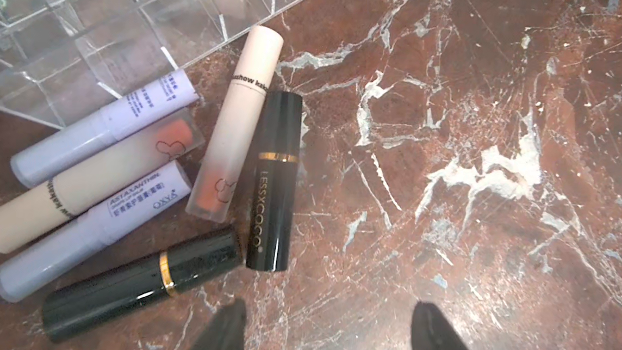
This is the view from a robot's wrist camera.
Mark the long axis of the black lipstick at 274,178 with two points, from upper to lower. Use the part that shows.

281,91 and 267,271

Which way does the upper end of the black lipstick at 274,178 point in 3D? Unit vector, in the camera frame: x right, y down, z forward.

[0.06, -0.99, 0.08]

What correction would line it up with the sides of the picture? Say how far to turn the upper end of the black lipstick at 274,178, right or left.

turn it 5 degrees left

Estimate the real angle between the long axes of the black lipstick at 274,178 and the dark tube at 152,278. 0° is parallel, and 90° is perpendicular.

65 degrees

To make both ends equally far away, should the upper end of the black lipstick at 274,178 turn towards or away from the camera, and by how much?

turn it 4 degrees towards the camera

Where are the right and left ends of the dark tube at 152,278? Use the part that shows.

237,241 and 43,326

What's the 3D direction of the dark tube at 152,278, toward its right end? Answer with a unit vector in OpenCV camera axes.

[0.93, -0.35, 0.12]

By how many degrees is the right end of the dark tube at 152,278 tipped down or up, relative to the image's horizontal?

24 degrees up

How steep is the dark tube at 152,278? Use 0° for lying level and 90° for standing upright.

1 degree

